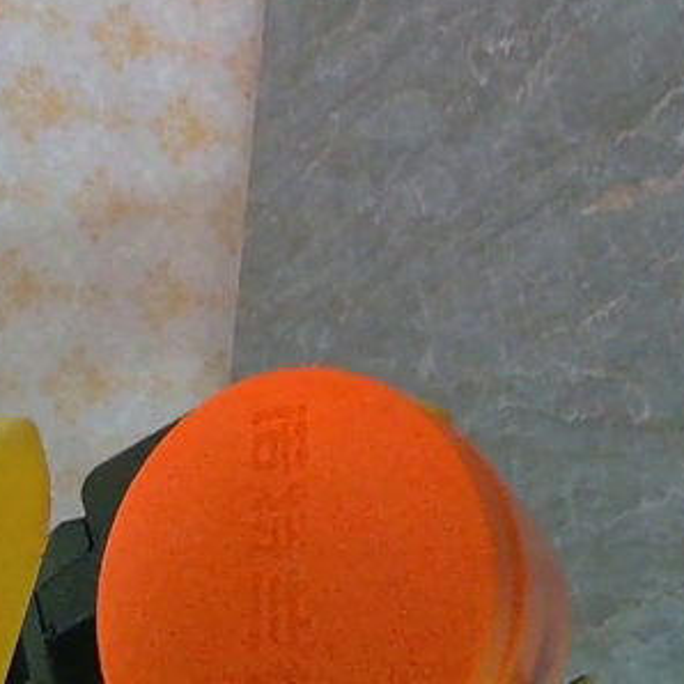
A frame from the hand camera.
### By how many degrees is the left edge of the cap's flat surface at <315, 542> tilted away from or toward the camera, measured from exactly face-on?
16° away.

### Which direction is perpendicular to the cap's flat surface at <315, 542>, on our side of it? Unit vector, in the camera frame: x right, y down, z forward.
(-0.25, -0.32, -0.91)

